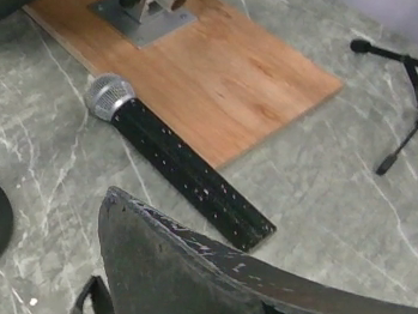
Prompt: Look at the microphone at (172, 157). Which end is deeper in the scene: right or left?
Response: Left

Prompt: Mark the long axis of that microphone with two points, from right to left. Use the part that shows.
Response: (260, 242) and (93, 81)

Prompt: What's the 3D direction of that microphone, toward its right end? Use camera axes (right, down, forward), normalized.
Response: x=0.70, y=0.69, z=-0.19

